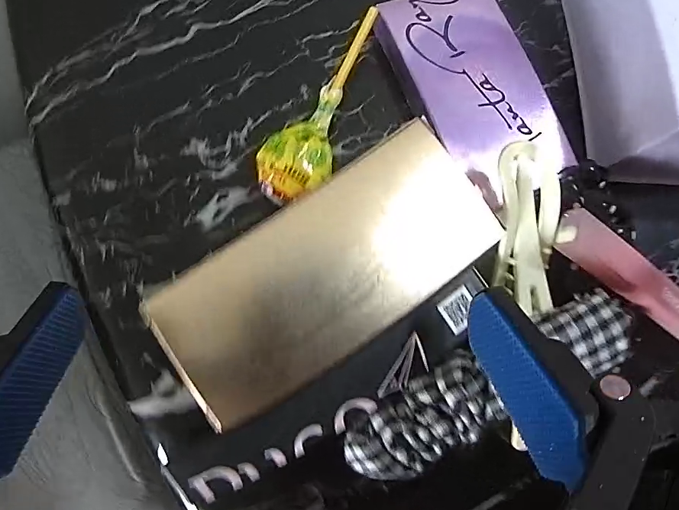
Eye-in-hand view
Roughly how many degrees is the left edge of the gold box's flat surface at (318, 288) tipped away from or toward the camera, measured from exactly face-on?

1 degree toward the camera.

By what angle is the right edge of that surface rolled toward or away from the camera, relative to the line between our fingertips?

6 degrees toward the camera.

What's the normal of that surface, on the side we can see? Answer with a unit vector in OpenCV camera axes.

(0.06, -0.08, -1.00)

